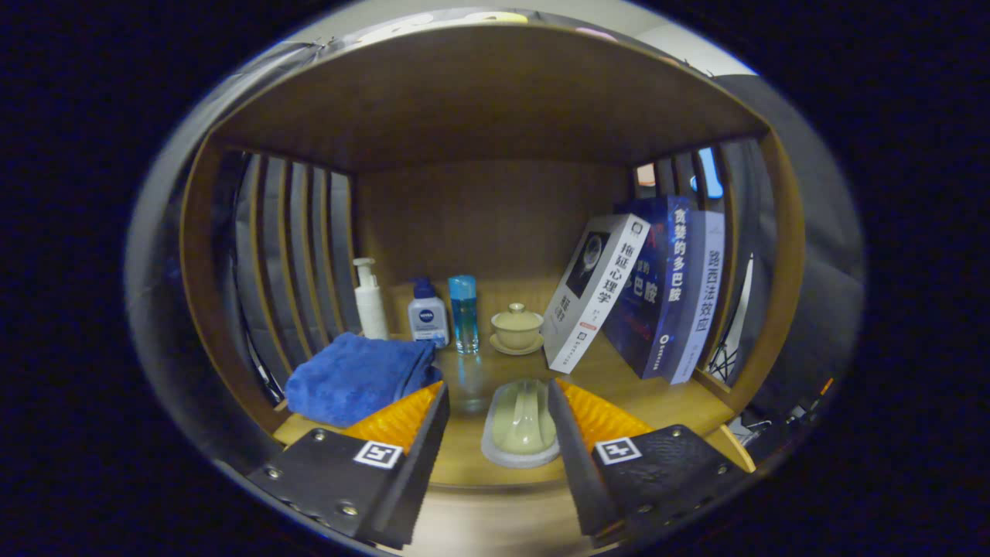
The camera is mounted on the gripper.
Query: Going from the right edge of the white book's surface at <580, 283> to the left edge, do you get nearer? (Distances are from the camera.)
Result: no
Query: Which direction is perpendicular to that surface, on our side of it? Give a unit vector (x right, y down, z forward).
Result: x=-0.93, y=-0.36, z=-0.02
